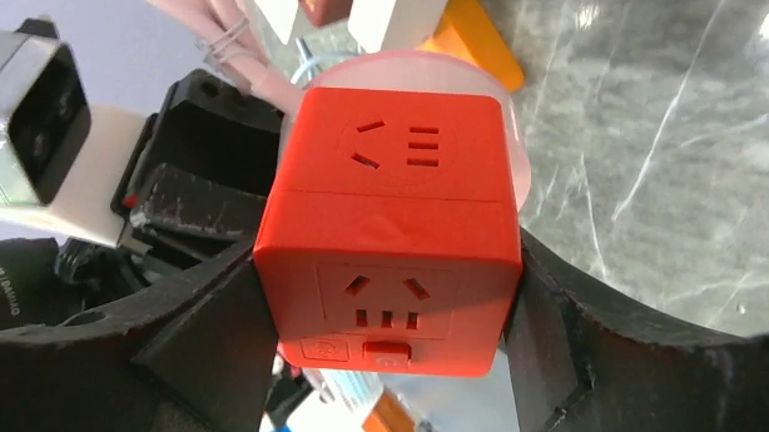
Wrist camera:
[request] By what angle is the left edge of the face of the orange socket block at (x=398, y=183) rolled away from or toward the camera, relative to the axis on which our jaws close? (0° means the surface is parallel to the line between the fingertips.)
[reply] Toward by 2°.
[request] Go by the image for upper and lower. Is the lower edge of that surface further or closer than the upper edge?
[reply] Closer.
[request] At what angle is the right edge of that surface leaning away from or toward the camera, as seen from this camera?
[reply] 0°.
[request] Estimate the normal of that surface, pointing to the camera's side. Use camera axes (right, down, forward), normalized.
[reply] (-0.02, -0.62, -0.79)
